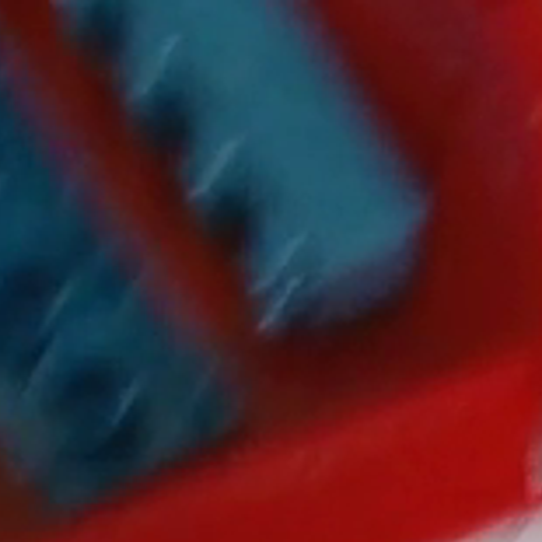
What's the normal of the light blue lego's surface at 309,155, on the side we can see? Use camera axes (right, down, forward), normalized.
x=-0.02, y=-0.37, z=-0.93
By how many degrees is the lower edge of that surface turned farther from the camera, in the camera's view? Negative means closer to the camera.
-25
